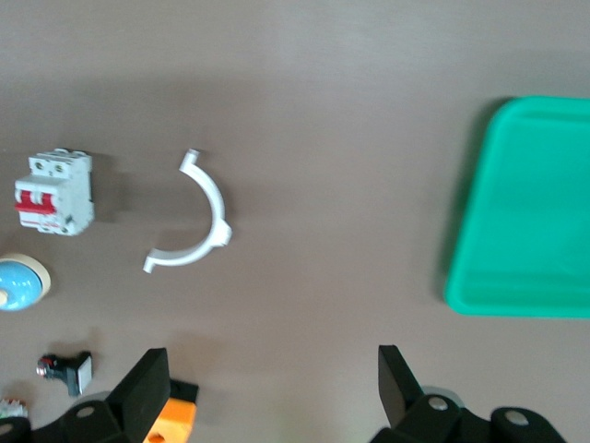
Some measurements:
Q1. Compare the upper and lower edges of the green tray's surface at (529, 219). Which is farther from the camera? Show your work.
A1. Normal (right, down, forward): [0.04, 0.39, -0.92]
Result: Lower.

